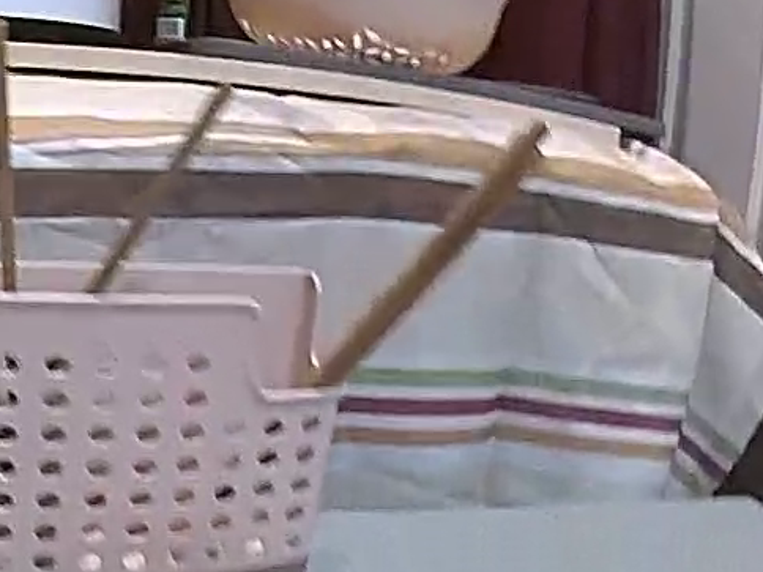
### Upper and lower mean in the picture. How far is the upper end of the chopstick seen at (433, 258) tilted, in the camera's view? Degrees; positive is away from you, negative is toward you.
-5

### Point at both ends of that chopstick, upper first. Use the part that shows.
(547, 126) and (315, 389)

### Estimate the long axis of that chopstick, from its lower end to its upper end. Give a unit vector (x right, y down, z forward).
[0.67, -0.73, -0.14]

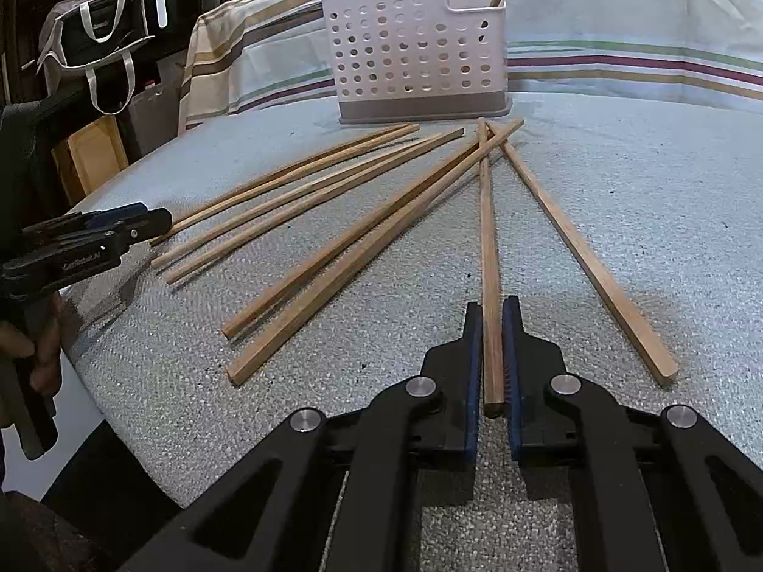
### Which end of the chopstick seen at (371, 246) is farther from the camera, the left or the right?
Right.

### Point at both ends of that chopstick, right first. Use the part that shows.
(522, 119) and (229, 380)

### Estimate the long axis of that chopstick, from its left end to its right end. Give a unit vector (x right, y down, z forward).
[0.61, -0.62, 0.49]

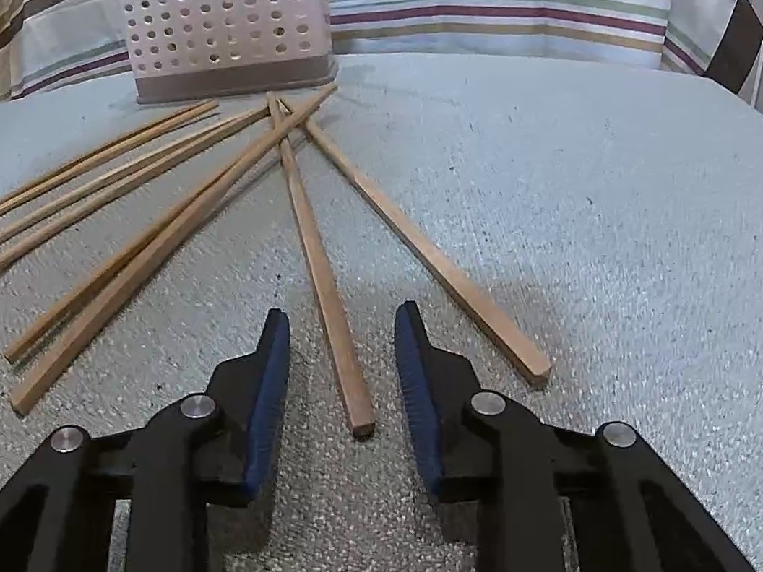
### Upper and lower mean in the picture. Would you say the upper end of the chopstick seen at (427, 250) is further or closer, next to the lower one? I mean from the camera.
Further.

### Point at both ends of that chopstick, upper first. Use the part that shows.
(302, 123) and (547, 380)

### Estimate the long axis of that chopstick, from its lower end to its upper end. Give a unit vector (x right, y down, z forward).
[-0.45, -0.61, 0.65]

